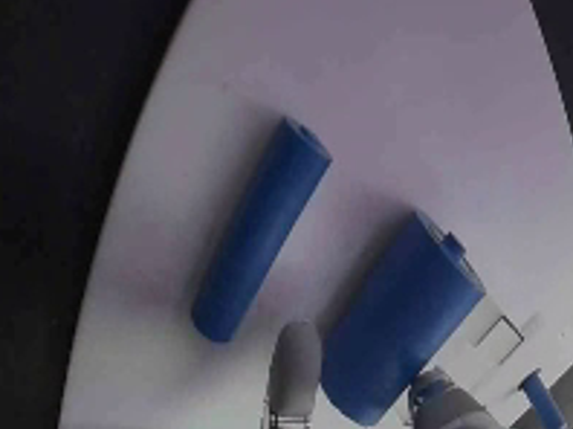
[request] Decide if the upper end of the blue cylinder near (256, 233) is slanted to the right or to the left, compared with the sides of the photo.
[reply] To the right.
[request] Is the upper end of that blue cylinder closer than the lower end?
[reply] Yes.
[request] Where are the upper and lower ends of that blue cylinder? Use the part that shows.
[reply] (311, 132) and (206, 336)
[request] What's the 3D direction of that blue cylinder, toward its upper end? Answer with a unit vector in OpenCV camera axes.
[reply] (0.54, -0.79, -0.29)
